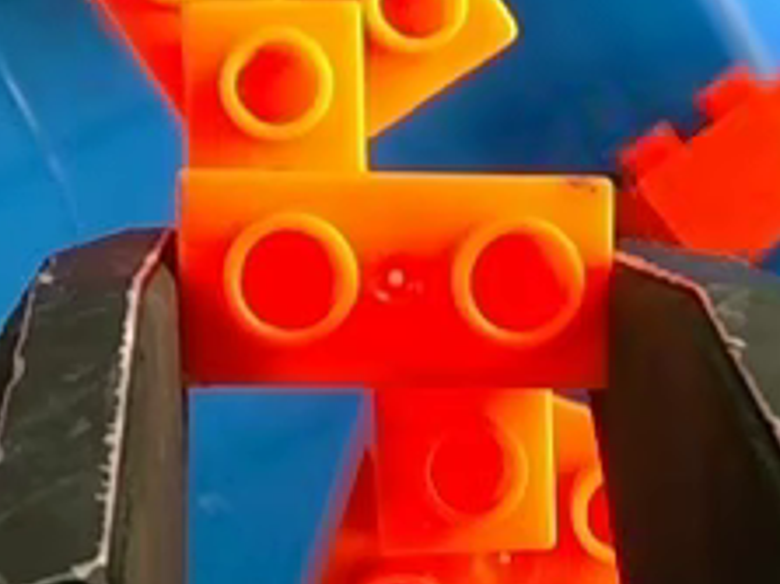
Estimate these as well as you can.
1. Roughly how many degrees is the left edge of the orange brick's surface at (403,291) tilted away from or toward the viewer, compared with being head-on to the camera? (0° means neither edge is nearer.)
6° toward
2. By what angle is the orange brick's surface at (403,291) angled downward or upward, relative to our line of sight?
2° down
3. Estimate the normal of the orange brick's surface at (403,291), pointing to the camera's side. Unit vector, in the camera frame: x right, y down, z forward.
x=0.10, y=0.04, z=-0.99
